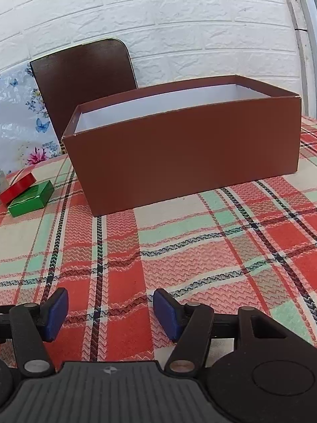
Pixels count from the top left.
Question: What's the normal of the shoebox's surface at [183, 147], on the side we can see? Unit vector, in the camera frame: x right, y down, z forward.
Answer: x=0.18, y=0.60, z=-0.78

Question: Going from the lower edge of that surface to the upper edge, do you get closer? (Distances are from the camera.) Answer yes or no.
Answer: yes

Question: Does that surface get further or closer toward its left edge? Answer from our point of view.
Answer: closer

